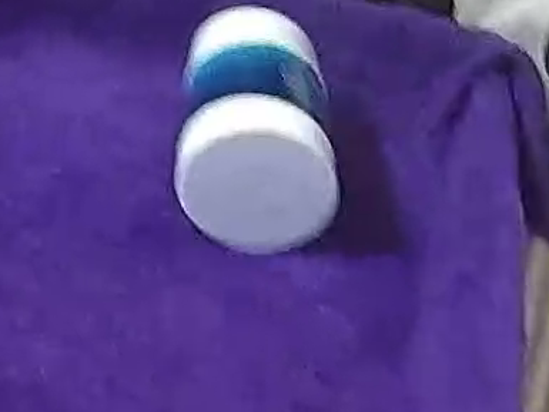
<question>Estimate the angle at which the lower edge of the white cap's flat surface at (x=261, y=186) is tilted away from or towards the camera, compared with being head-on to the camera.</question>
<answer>27° away from the camera.</answer>
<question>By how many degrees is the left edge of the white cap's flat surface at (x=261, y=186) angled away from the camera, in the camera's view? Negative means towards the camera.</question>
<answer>1</answer>
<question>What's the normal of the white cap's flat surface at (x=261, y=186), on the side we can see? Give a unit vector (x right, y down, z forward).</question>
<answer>(0.00, 0.47, -0.88)</answer>
